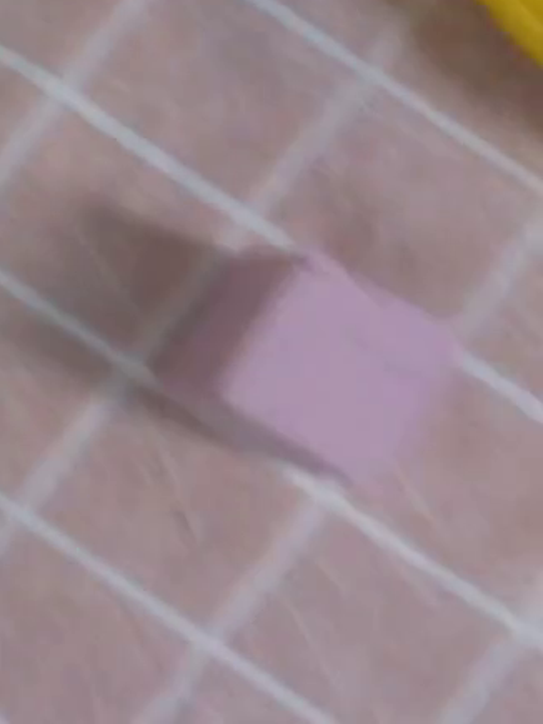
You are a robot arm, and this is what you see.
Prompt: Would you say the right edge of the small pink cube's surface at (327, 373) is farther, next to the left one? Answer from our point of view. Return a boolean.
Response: True

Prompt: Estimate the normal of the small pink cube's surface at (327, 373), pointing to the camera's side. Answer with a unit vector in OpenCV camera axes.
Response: x=0.36, y=0.05, z=-0.93

